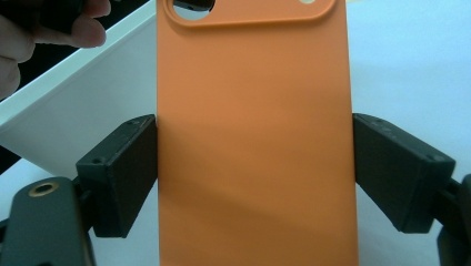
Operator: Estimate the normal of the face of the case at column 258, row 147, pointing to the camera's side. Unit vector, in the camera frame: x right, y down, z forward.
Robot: [-0.06, -0.19, -0.98]
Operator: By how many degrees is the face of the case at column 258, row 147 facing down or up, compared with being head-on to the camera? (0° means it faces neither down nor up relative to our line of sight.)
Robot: Up by 8°
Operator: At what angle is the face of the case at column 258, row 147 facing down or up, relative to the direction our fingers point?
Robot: Up by 28°
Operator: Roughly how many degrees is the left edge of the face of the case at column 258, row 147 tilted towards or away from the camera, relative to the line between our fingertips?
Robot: Away by 4°
